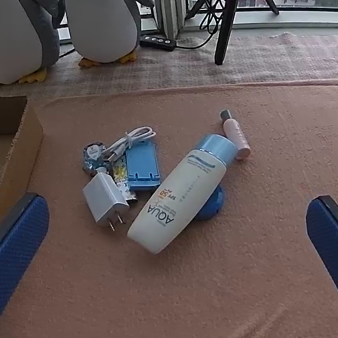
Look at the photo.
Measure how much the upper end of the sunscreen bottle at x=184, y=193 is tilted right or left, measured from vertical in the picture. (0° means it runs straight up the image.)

38° right

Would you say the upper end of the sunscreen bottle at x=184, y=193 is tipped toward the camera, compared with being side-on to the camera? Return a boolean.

false

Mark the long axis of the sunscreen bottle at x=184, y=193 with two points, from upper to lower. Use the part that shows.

x=225, y=137 and x=141, y=247

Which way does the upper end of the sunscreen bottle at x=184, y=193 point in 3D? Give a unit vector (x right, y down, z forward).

[0.58, -0.70, 0.41]

